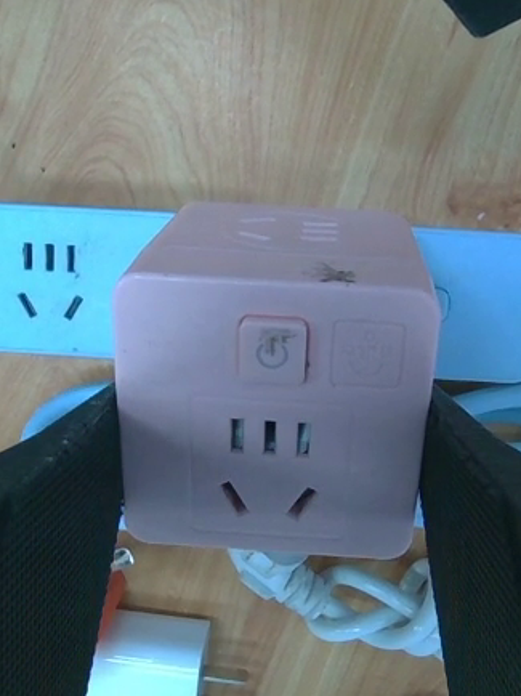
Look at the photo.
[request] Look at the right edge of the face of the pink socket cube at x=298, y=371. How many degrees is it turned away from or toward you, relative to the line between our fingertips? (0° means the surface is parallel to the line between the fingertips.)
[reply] 3° toward
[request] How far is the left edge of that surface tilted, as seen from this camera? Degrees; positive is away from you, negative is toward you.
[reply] 3
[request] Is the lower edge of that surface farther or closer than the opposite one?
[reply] farther
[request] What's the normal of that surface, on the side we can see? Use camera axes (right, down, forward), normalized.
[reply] [-0.11, 0.24, -0.96]
